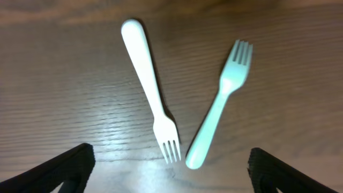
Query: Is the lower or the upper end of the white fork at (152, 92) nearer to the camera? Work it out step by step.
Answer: Ends: upper (128, 19); lower (175, 161)
Axis, lower to upper (right, down, forward): (-0.28, -0.92, -0.27)
Result: upper
